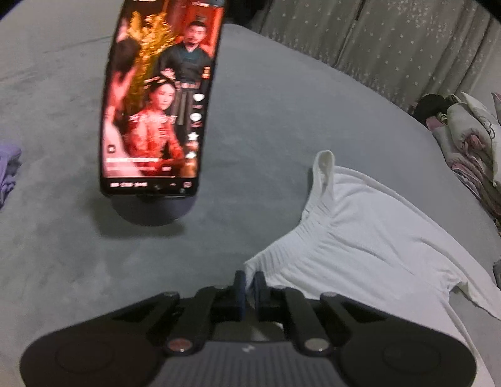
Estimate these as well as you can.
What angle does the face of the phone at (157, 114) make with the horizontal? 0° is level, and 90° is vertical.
59 degrees

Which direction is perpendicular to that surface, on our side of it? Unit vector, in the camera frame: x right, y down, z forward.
[0.27, 0.28, -0.92]

